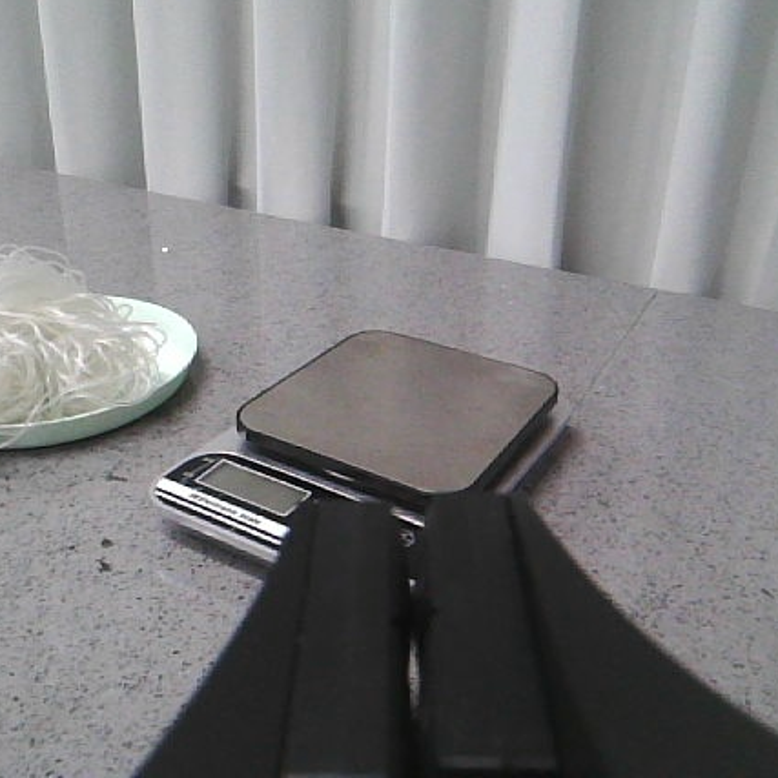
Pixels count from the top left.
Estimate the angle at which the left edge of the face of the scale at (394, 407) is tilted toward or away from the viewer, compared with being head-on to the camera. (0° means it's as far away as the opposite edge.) toward by 4 degrees
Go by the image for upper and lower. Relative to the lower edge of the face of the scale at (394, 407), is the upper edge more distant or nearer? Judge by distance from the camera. more distant
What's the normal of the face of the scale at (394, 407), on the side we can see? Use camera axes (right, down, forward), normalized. [0.03, -0.88, -0.48]
